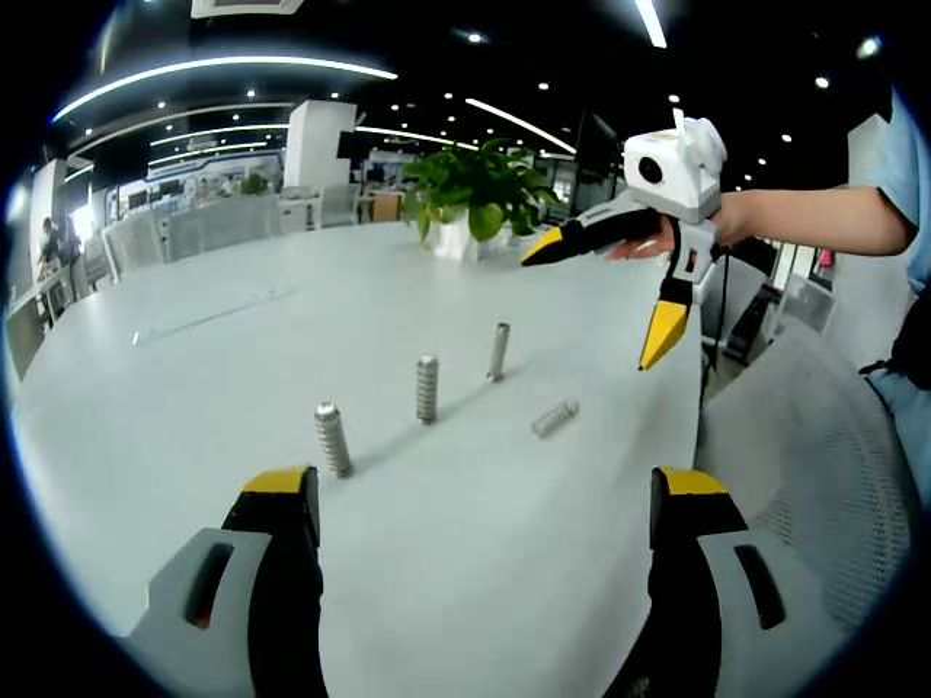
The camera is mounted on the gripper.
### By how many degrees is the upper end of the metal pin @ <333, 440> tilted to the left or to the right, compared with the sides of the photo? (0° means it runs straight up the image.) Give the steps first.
Ends: upper <323, 402>; lower <344, 477>
Result: To the left by 16 deg.

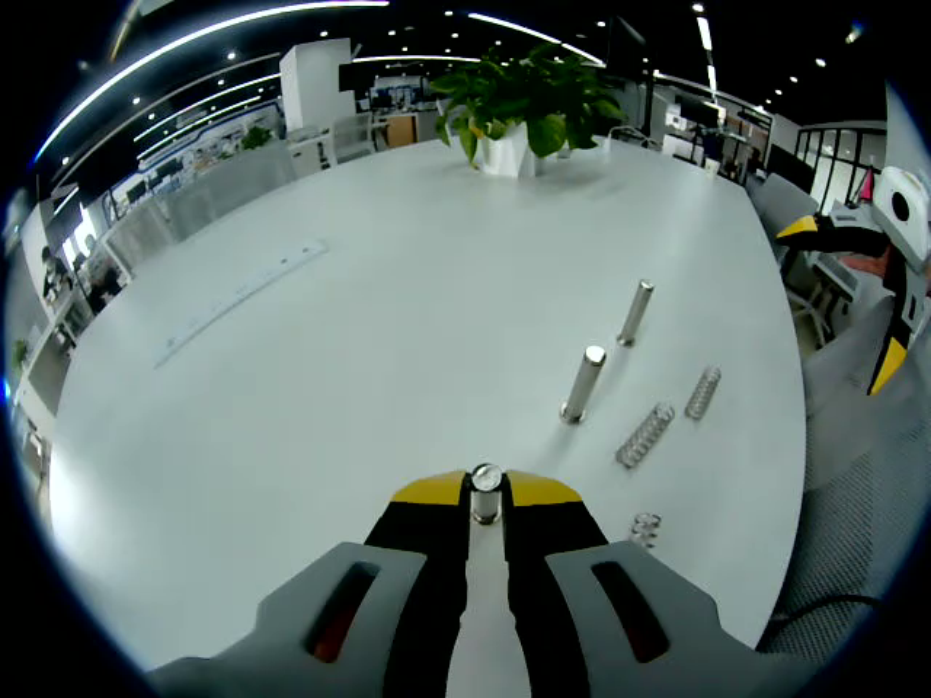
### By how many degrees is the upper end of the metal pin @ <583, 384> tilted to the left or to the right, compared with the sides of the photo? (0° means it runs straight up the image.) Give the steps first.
Ends: upper <598, 346>; lower <567, 423>
Result: To the right by 21 deg.

